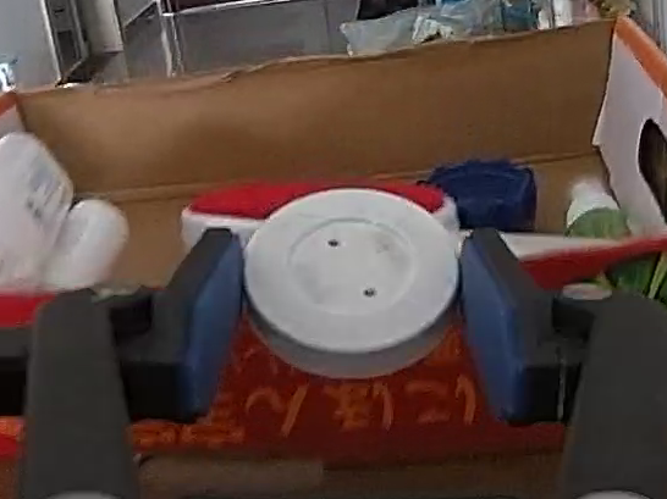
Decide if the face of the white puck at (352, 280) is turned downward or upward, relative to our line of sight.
up
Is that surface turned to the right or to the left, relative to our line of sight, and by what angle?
left by 3°
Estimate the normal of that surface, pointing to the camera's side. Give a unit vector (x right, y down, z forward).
(-0.05, -0.67, -0.74)
